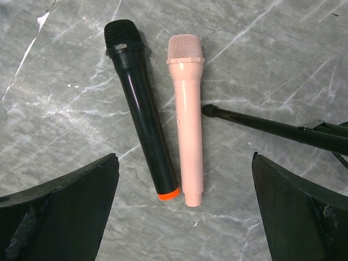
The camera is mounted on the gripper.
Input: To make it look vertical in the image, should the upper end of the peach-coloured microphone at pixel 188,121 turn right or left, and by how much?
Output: turn it 3 degrees right
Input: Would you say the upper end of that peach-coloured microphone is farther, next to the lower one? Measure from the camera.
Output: nope
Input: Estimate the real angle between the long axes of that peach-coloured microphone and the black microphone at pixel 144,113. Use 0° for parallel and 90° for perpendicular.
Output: 11 degrees
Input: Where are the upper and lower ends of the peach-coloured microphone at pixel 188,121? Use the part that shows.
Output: 183,34 and 193,206
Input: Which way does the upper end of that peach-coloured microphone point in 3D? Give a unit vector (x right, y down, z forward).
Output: x=-0.07, y=-0.97, z=-0.25
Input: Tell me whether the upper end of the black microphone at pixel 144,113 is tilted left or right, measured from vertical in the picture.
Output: left
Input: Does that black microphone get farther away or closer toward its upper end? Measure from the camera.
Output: closer
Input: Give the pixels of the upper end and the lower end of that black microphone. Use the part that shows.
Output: 116,20 and 170,199
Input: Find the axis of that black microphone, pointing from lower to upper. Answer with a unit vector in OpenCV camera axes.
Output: x=-0.26, y=-0.94, z=-0.23
